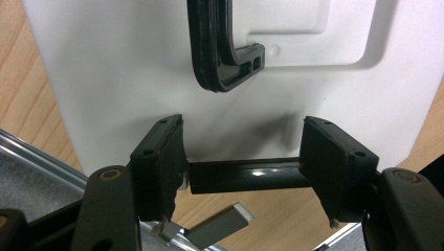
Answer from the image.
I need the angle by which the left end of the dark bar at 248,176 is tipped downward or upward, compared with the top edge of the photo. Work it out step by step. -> Ends: left 190,179; right 309,172
Result: Downward by 3°
